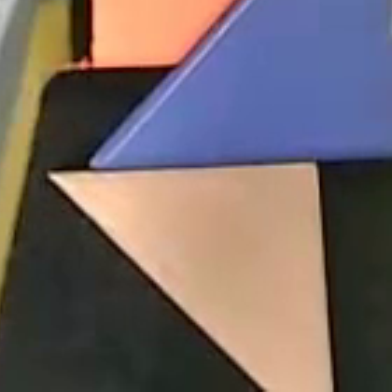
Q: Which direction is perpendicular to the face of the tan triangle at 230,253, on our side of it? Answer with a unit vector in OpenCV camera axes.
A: x=0.08, y=0.13, z=-0.99
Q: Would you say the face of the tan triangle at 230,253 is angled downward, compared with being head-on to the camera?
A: Yes.
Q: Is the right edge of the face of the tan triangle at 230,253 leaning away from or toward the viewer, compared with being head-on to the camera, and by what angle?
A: 6° away from the viewer.
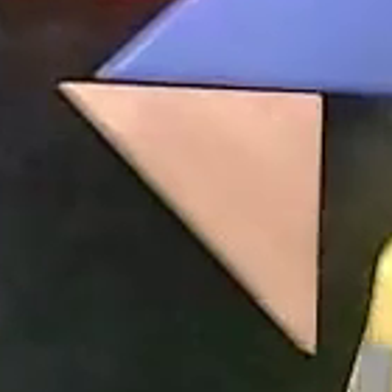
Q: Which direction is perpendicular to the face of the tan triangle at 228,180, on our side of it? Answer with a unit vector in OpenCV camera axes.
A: x=0.16, y=0.14, z=-0.98
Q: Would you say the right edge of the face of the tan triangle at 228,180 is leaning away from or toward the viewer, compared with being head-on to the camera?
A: Away from the viewer.
